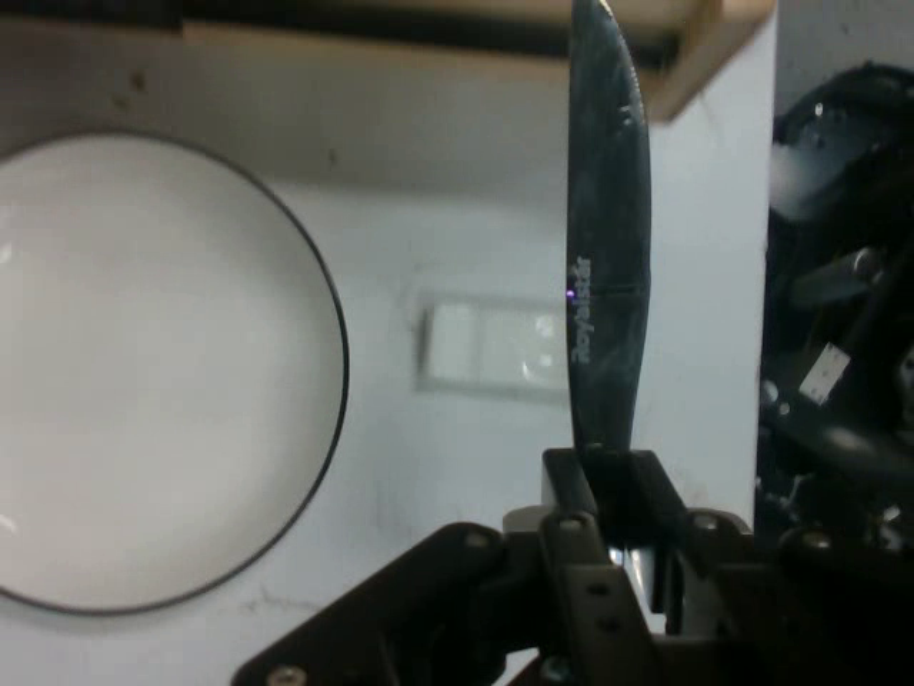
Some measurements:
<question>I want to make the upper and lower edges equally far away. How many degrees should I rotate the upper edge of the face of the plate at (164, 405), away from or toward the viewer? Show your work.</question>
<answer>Normal (right, down, forward): [0.06, -0.07, -1.00]
Result: 0°</answer>
